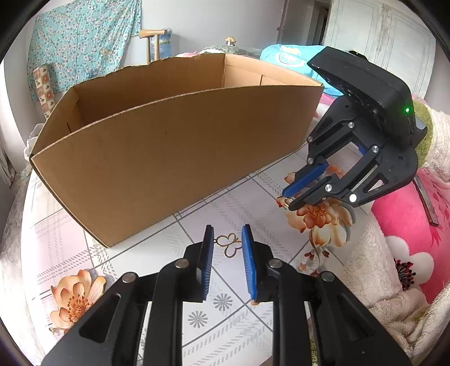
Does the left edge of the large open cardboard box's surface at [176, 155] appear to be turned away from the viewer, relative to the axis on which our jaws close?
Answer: Nope.
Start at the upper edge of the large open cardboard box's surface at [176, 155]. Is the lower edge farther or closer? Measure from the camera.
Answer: Farther.
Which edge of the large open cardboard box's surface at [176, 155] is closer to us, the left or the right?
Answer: Left.
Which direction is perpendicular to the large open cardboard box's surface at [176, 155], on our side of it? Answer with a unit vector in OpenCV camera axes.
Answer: (0.59, 0.66, -0.46)
